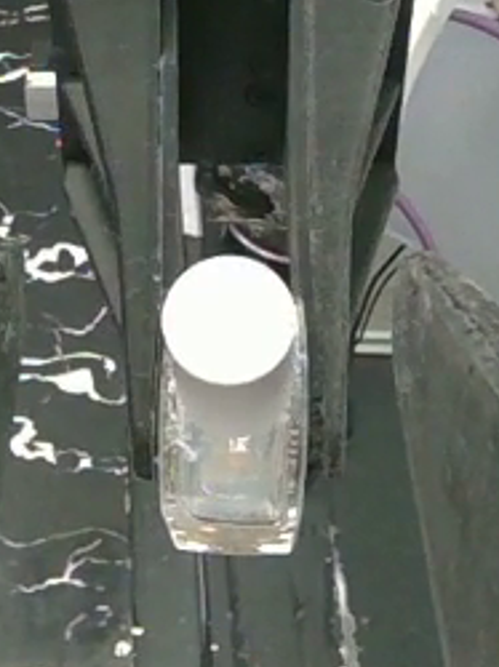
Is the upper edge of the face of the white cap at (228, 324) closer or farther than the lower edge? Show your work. Normal (right, down, forward): [0.07, -0.14, -0.99]
Result: farther
